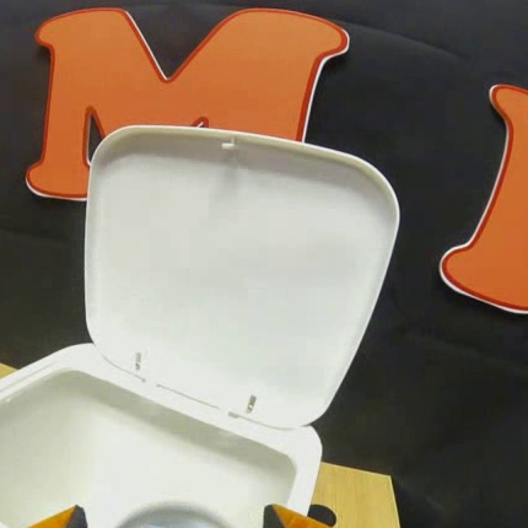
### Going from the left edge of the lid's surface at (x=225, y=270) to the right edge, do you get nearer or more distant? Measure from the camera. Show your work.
Normal (right, down, forward): [-0.31, 0.20, -0.93]
Result: nearer

